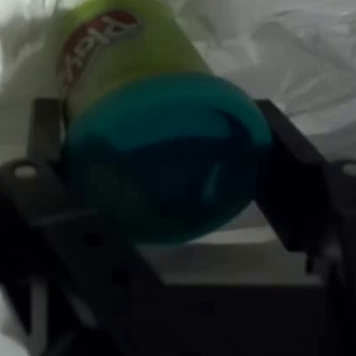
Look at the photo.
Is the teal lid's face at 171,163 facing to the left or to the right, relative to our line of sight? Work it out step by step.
Normal (right, down, forward): (0.24, 0.53, -0.81)
Result: right
